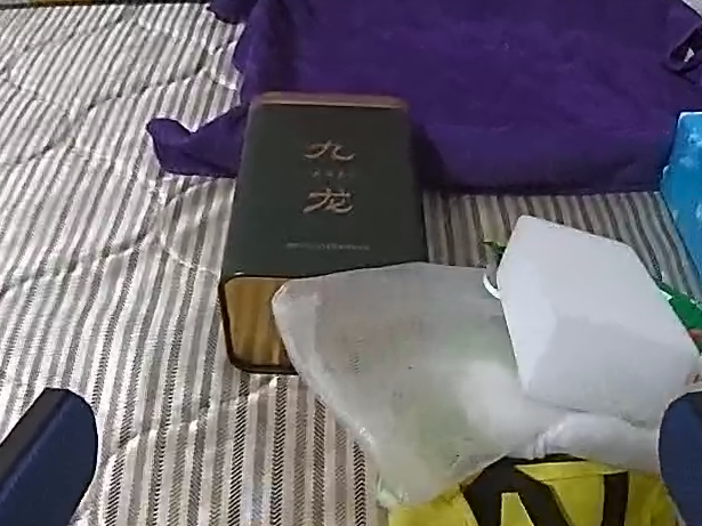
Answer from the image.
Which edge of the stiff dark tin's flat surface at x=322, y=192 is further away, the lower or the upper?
The upper edge
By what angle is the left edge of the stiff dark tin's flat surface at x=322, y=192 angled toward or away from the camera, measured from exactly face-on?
0°
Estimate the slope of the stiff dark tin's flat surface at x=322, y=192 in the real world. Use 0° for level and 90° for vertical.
1°
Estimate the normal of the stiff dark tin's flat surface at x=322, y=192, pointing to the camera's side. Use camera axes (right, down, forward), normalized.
[0.03, -0.68, -0.73]
